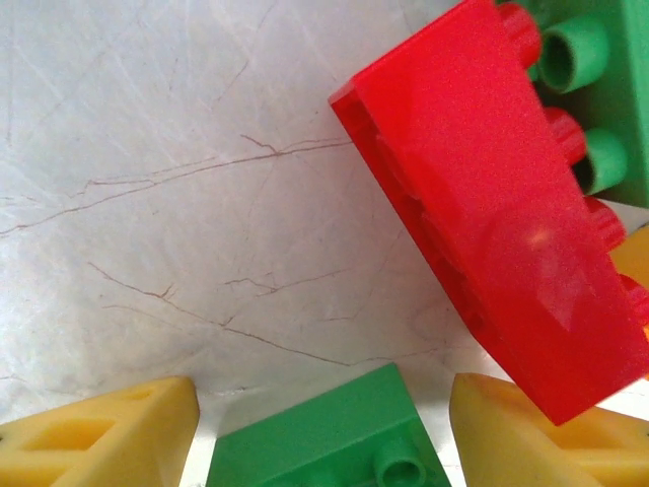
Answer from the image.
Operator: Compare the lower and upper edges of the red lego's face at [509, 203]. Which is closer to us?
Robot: upper
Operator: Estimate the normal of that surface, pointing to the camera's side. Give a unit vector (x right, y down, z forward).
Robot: x=0.07, y=0.29, z=-0.96
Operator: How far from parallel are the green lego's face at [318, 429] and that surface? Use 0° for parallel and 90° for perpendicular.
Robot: 86 degrees
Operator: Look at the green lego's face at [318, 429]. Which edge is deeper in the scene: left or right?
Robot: left
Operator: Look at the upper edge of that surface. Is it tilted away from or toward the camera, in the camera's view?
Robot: away
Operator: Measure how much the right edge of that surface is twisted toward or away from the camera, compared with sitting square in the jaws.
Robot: toward by 23 degrees
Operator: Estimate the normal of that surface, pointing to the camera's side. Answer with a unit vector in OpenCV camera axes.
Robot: x=-0.40, y=-0.85, z=-0.35
